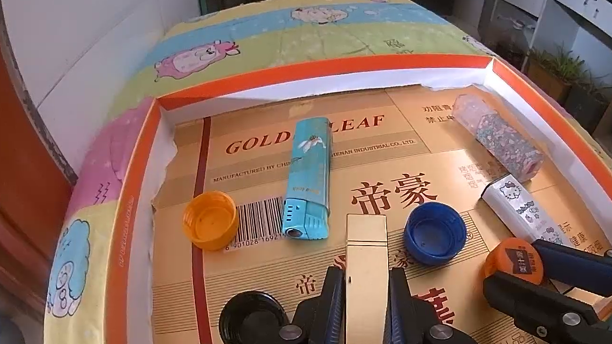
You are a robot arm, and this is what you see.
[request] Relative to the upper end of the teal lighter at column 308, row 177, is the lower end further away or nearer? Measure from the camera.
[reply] Nearer
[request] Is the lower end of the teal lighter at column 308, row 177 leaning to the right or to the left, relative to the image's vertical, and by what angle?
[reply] To the left by 7 deg
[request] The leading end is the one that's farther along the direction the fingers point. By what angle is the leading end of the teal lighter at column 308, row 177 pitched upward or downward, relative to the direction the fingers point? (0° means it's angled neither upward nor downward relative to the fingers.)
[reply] Upward by 38 deg
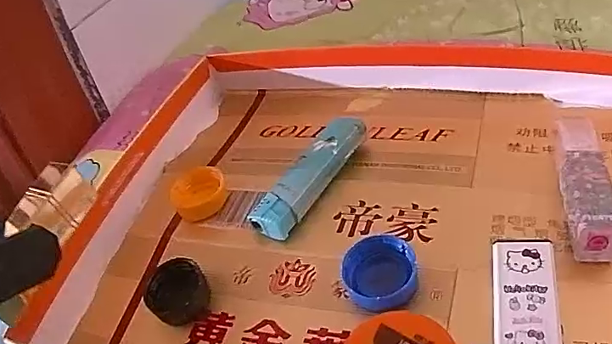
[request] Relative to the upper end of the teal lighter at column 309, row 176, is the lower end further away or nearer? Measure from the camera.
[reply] Nearer
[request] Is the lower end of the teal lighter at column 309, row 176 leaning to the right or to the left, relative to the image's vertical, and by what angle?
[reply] To the left by 38 deg
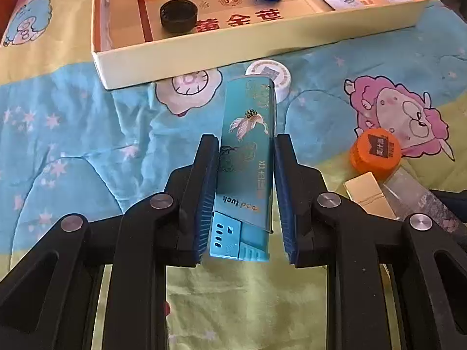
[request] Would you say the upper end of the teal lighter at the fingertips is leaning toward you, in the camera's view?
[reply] No
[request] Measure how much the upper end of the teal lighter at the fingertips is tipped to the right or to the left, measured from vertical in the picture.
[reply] To the right by 5 deg
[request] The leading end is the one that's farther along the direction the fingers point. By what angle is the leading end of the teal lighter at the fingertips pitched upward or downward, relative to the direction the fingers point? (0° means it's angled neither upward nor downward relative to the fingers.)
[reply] Upward by 41 deg
